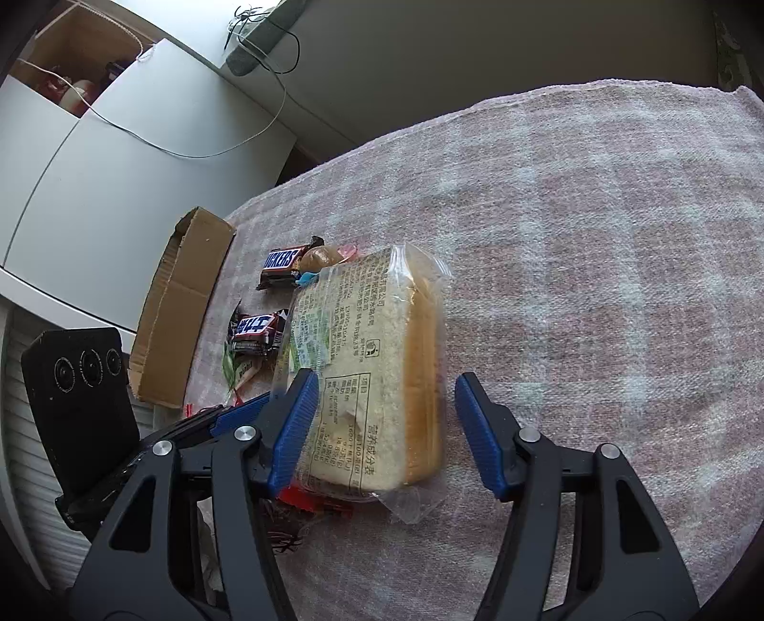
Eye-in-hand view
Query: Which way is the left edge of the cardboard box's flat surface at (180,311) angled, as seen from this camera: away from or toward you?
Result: toward me
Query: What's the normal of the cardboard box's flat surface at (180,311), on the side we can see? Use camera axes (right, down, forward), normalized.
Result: (0.84, 0.06, -0.53)
